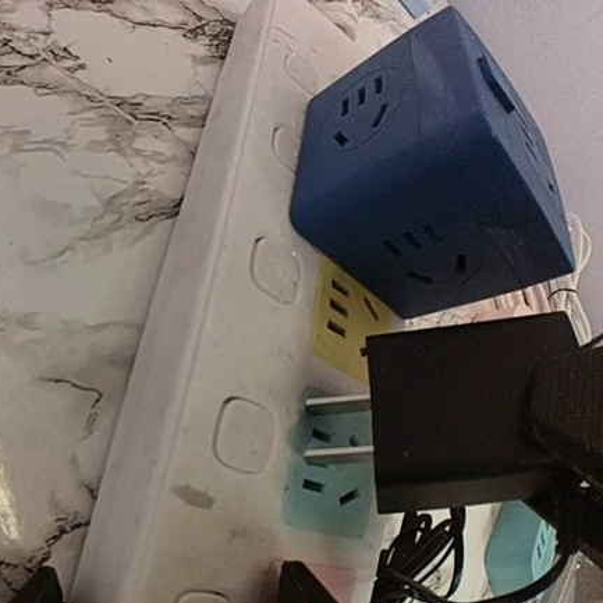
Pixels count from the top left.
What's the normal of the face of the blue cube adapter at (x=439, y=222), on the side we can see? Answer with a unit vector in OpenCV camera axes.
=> [-0.23, 0.81, -0.54]
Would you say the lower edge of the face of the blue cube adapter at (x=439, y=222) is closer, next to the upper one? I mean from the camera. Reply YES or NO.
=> NO
